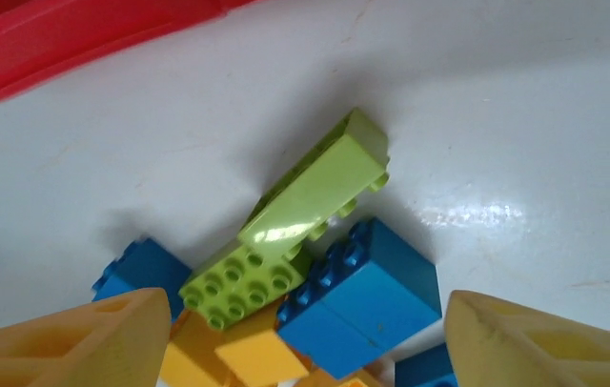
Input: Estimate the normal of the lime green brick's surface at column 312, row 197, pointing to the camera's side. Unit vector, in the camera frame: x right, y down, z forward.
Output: (-0.23, 0.46, -0.86)
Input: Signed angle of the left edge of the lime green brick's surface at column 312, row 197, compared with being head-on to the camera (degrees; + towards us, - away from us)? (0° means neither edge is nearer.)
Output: -14
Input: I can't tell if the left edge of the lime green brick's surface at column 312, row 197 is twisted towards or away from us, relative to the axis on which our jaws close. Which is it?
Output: away
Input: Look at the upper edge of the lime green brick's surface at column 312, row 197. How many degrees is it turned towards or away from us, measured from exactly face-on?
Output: towards by 29 deg
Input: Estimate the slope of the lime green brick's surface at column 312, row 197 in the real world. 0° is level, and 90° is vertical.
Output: 1 deg
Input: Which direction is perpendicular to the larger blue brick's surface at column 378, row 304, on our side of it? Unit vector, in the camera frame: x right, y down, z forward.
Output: (-0.22, 0.46, -0.86)
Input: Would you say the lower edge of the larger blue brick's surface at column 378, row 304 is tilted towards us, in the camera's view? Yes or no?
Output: no
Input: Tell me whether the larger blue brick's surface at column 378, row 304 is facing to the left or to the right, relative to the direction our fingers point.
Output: left
